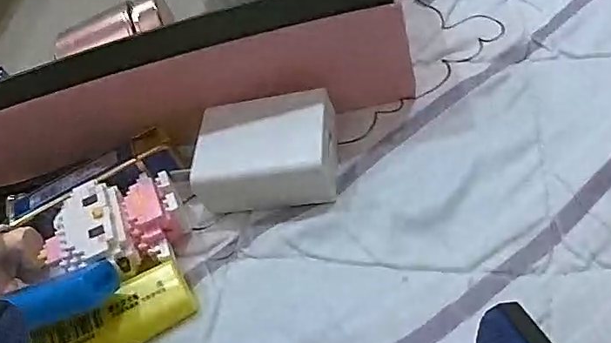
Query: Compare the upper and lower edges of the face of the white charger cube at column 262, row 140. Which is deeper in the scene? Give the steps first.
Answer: Normal (right, down, forward): [-0.27, -0.58, -0.77]
Result: The upper edge
